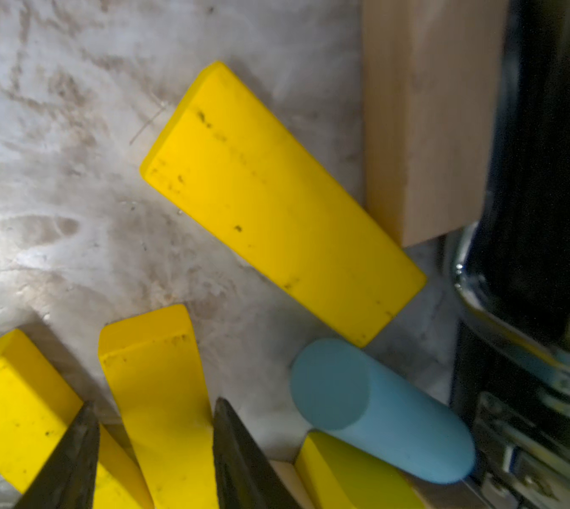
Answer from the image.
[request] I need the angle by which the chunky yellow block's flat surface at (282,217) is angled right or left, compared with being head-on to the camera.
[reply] Right by 30 degrees.
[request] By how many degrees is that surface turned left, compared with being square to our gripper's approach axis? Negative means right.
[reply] -7
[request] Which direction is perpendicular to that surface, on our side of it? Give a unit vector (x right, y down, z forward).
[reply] x=0.49, y=0.36, z=-0.80
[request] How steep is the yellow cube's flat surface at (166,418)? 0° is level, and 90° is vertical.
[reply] 1 degree.
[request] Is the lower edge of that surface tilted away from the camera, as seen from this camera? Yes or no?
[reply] Yes.
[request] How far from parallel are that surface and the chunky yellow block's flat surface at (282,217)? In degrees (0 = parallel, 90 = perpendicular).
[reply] 1 degree.
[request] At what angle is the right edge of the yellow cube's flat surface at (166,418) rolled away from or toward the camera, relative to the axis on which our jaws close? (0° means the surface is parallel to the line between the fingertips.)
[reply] Away from the camera by 6 degrees.
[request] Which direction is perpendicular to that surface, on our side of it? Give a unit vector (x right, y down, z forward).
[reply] x=0.47, y=0.37, z=-0.81
